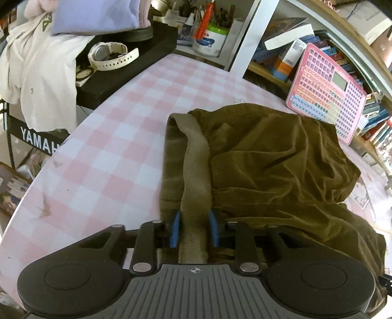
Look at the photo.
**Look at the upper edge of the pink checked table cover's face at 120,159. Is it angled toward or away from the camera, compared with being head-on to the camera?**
away from the camera

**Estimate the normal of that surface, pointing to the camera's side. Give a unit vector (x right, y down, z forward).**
(0.29, -0.61, -0.74)

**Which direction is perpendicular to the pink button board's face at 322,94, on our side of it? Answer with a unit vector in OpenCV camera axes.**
(0.00, 0.39, -0.92)

